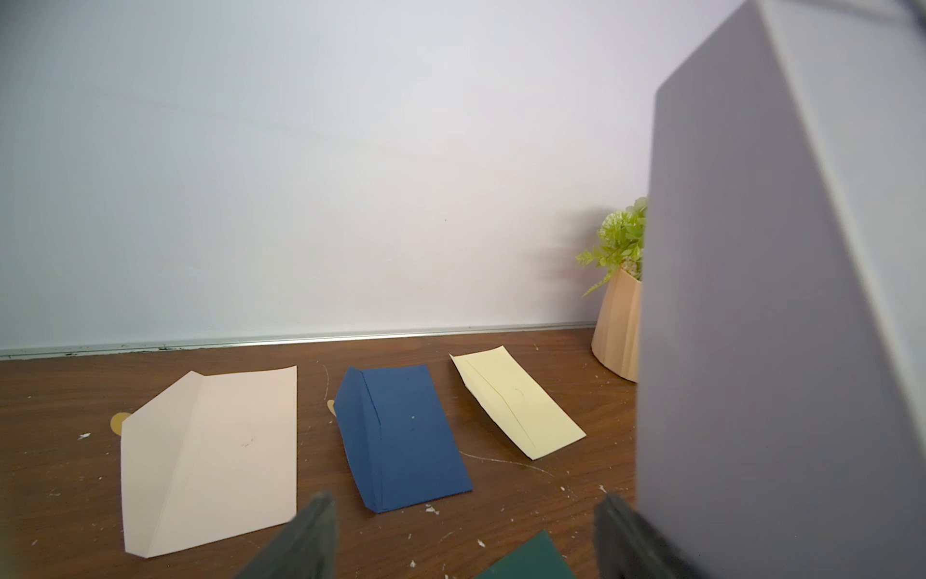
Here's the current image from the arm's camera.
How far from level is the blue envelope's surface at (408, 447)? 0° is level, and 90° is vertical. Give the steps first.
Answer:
Normal (right, down, forward): (0.20, -0.88, -0.42)
Up: (0.19, -0.89, -0.42)
Result: 1°
